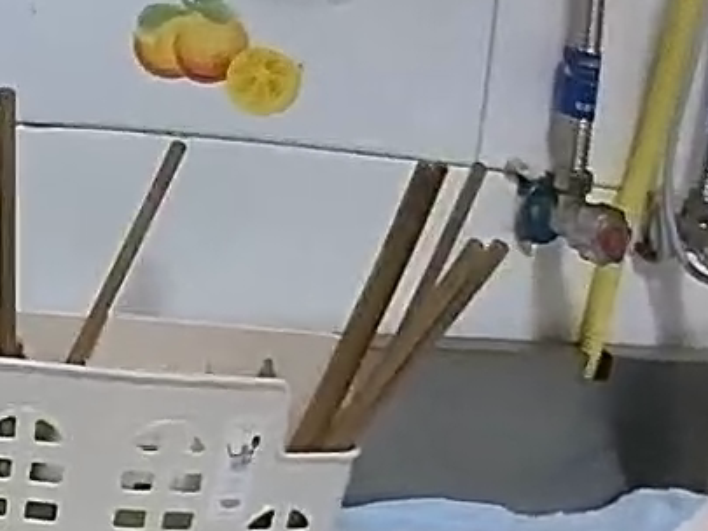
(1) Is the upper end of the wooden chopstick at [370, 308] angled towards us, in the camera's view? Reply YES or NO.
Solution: YES
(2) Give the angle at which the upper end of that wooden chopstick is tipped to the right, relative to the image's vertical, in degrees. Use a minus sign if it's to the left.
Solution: 24
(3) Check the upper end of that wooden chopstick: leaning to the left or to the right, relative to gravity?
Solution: right
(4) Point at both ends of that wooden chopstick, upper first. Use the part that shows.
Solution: [433, 161] and [301, 453]
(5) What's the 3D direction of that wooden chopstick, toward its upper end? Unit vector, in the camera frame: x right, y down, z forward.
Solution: (0.39, -0.85, -0.35)
